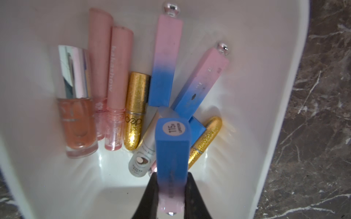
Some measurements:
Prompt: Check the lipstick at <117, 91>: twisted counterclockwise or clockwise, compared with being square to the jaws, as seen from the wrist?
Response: Clockwise

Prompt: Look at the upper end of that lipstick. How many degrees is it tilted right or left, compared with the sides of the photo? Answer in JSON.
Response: {"direction": "right", "degrees": 4}

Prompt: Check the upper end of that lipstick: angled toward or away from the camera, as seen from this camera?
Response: Toward

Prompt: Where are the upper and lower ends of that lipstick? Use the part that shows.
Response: <122, 26> and <113, 150>

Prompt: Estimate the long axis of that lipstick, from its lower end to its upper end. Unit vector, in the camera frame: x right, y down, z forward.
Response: (0.20, -0.94, -0.26)

